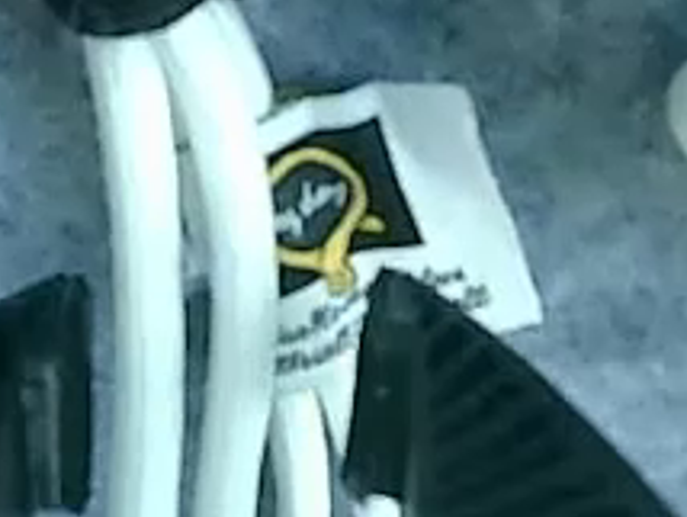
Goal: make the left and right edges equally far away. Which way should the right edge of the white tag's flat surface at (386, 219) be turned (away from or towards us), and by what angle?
Turn it towards us by 10°.
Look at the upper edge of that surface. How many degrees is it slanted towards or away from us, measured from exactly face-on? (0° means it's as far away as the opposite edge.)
Towards by 27°.
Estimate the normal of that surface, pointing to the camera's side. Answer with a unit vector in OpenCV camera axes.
[0.13, 0.48, -0.87]
